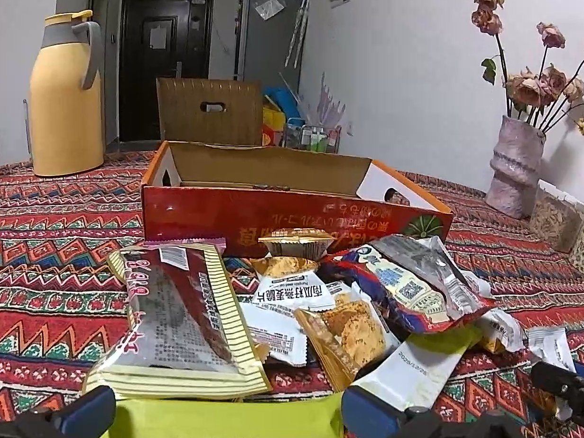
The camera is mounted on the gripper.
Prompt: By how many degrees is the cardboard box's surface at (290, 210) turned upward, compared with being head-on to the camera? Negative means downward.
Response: -25

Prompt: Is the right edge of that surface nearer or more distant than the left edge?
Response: More distant

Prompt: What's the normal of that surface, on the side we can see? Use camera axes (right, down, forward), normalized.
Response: x=0.21, y=0.43, z=-0.88

